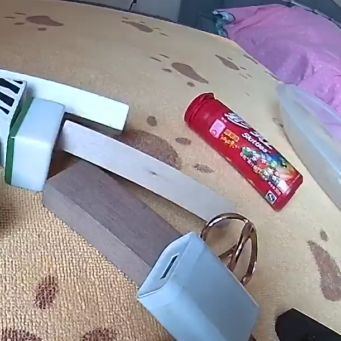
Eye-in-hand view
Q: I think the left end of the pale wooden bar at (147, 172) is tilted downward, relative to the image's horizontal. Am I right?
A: no
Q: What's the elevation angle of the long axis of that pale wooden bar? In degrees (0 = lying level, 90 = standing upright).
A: 2 degrees
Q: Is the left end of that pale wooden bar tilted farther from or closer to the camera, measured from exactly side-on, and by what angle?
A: 4 degrees closer
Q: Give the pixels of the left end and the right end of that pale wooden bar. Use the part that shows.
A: (60, 131) and (230, 219)
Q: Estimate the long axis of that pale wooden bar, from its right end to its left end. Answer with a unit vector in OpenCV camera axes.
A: (-0.89, -0.43, -0.12)
